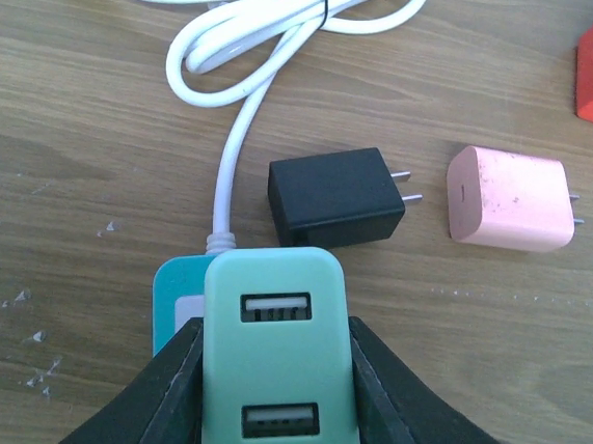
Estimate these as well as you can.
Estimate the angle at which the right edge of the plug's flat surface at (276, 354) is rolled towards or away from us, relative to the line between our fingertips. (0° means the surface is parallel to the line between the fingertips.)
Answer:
Away by 2°
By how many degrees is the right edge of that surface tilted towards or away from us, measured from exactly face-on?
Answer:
Away by 2°
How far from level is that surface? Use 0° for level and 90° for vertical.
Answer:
7°
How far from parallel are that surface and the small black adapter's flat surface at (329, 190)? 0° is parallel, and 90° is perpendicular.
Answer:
16°
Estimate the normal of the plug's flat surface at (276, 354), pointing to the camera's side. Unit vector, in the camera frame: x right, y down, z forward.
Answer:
[0.08, -0.24, -0.97]
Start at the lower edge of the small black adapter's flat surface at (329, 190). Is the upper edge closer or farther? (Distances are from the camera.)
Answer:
Farther
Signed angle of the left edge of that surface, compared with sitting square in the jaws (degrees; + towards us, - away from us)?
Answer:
5
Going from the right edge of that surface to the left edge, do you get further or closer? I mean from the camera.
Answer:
Closer
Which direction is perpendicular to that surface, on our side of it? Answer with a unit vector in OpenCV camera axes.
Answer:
[0.12, -0.50, -0.86]
